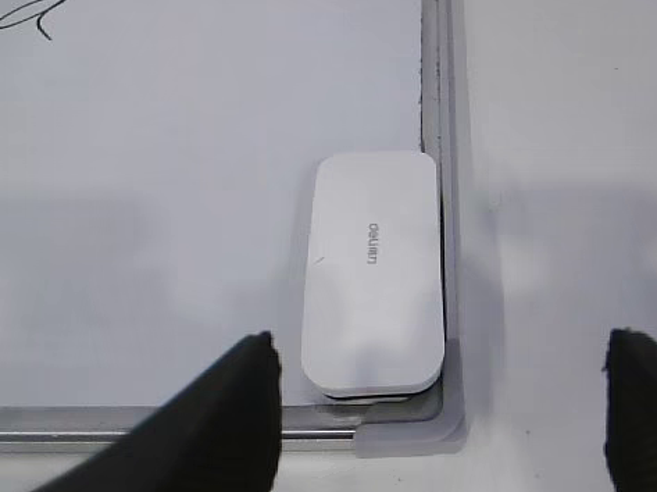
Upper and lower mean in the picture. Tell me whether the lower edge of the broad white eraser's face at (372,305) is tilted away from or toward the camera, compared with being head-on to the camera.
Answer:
Toward.
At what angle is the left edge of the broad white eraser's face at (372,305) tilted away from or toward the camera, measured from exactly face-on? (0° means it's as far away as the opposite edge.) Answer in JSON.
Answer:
{"direction": "away", "degrees": 7}
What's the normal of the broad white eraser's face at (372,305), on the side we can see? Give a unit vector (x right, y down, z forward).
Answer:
(-0.15, -0.55, -0.82)
